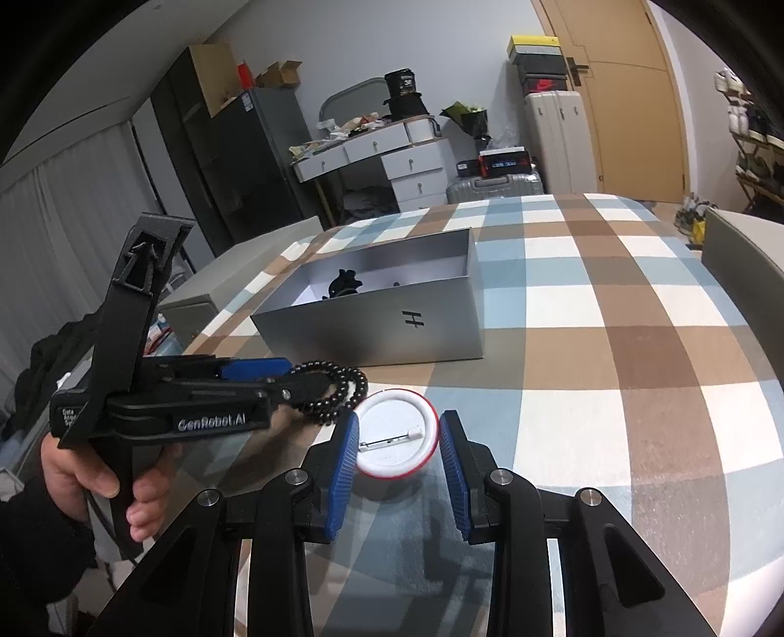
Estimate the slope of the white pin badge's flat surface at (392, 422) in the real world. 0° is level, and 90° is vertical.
17 degrees
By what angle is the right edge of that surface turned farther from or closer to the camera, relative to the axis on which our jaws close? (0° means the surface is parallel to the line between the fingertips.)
Closer by 8 degrees
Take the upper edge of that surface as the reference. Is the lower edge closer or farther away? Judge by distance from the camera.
Closer
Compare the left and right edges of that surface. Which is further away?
Left
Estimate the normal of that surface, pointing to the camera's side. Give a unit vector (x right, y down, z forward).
[-0.15, -0.67, -0.73]
